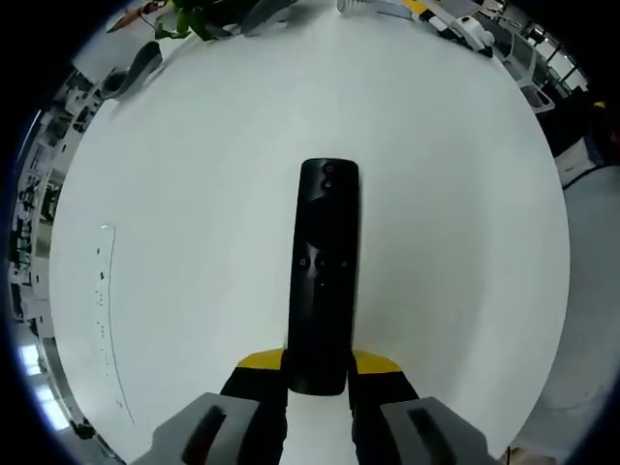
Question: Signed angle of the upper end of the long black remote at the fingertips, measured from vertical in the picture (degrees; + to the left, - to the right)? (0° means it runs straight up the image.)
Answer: -3

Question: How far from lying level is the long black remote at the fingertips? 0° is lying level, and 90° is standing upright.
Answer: 1 degree

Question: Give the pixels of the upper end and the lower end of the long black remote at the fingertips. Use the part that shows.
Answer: (328, 158) and (316, 395)

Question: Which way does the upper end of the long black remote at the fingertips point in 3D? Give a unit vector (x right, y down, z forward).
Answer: (0.06, -0.98, 0.20)

